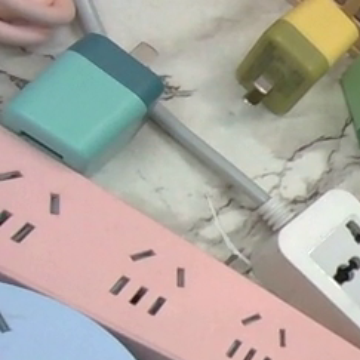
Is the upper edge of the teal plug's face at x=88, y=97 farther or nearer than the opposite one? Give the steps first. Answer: Normal (right, down, forward): (0.23, -0.33, -0.92)
Result: Farther
